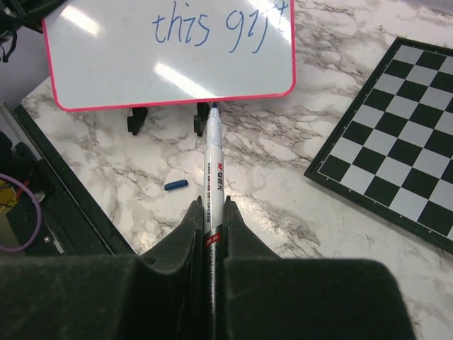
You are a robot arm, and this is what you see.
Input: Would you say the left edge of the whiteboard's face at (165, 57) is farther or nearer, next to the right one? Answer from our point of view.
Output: Farther.
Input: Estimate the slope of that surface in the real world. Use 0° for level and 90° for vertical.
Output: 37 degrees.
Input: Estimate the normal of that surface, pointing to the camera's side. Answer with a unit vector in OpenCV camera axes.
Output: x=-0.14, y=0.18, z=-0.97
